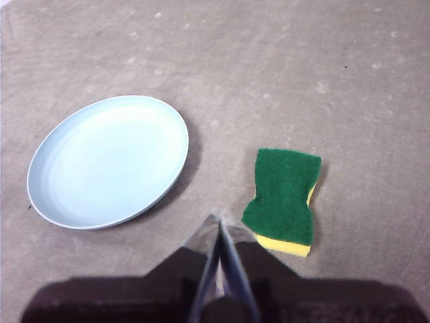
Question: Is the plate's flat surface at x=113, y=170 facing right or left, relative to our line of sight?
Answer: Left.

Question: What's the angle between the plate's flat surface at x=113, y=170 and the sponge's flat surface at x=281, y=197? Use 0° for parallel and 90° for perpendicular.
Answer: 4°.

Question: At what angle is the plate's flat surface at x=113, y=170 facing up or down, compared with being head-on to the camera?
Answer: Up by 37°.

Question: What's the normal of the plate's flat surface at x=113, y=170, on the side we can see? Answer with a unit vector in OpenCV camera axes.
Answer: x=-0.15, y=-0.58, z=-0.80

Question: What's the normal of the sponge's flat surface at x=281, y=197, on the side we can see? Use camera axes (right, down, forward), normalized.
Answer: x=-0.19, y=-0.53, z=-0.83

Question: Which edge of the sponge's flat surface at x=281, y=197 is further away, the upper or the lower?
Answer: Upper.

